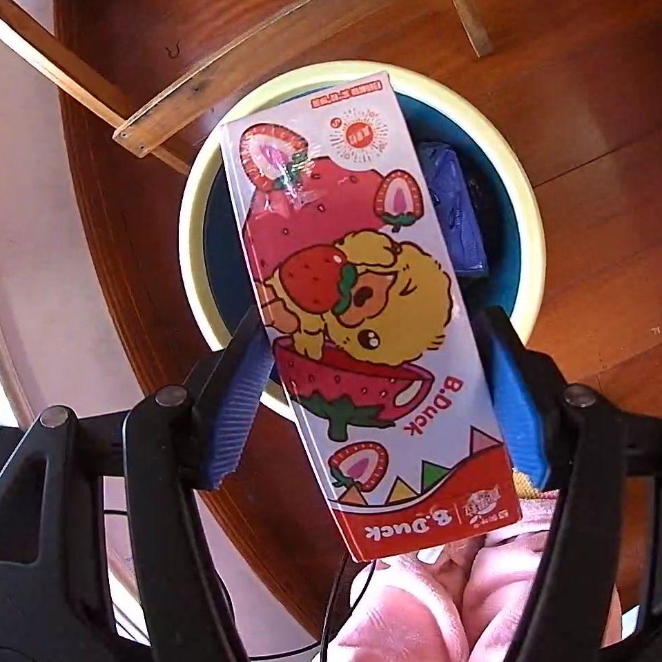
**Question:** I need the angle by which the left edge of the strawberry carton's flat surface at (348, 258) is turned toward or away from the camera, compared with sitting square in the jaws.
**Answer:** away from the camera by 5 deg

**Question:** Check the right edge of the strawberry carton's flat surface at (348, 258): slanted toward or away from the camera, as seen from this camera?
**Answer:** toward the camera

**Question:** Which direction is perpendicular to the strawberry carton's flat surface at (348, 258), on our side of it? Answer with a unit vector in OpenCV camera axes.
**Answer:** (-0.18, 0.12, -0.98)

